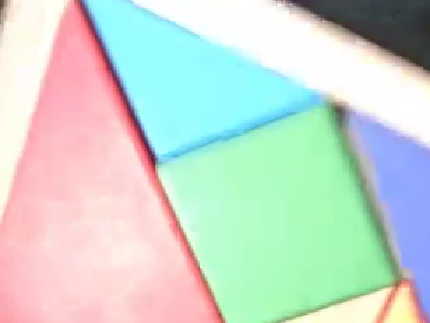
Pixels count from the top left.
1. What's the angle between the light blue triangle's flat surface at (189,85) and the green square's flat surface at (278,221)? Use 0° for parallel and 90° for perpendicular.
0 deg
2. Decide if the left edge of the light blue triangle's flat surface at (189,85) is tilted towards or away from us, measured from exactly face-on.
away from us
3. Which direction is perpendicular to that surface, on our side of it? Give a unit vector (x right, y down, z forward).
(-0.36, 0.04, -0.93)
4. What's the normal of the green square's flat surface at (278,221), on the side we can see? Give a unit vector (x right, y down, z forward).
(-0.35, 0.05, -0.93)
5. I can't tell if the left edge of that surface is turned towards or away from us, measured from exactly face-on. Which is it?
away from us
